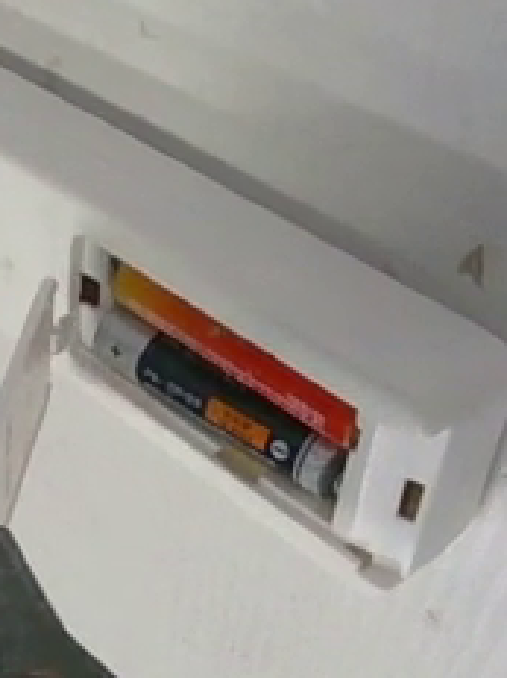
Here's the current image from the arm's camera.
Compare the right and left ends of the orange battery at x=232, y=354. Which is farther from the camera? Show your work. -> Ends: right x=359, y=436; left x=109, y=274
Axis, left to right (right, down, forward): x=0.72, y=0.47, z=-0.51
Result: left
